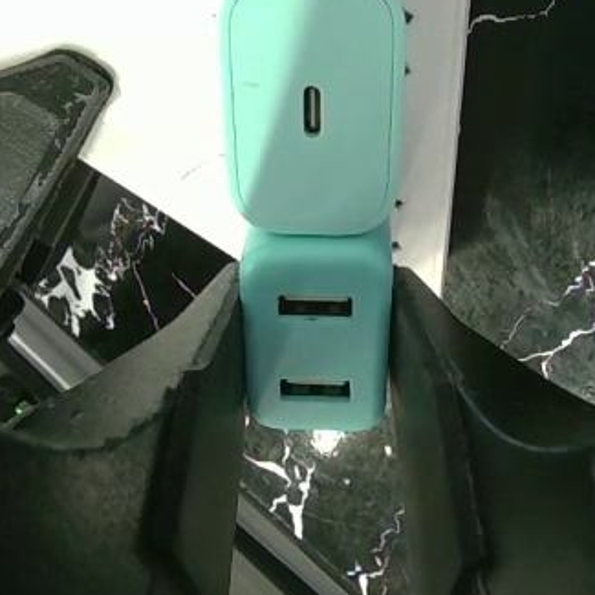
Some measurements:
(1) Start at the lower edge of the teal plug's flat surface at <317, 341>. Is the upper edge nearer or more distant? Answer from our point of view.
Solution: Nearer.
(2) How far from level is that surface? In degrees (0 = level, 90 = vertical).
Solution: 33 deg.
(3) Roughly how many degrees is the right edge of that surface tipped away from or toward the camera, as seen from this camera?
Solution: Toward the camera by 3 deg.
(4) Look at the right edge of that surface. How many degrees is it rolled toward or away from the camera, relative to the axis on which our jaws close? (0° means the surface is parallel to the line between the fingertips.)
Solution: Toward the camera by 2 deg.
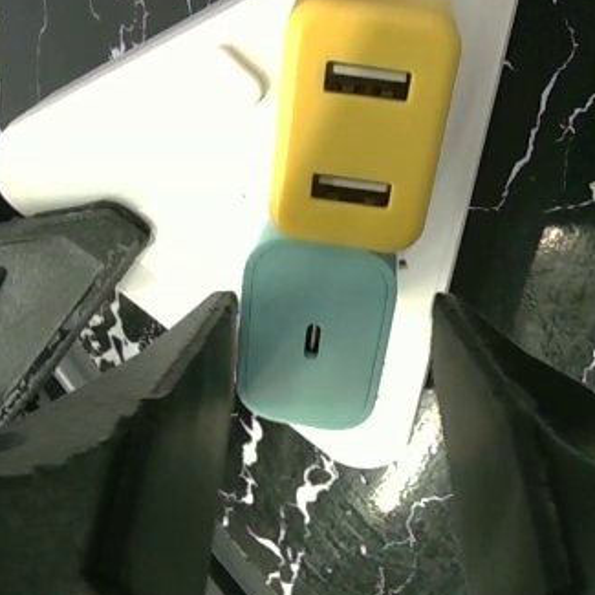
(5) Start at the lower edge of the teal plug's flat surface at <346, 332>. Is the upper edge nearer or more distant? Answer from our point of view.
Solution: Nearer.
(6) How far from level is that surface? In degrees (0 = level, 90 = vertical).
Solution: 35 deg.
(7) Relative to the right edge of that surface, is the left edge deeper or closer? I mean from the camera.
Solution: Deeper.
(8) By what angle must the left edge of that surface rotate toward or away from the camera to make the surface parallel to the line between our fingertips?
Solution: Turn it toward the camera by 8 deg.
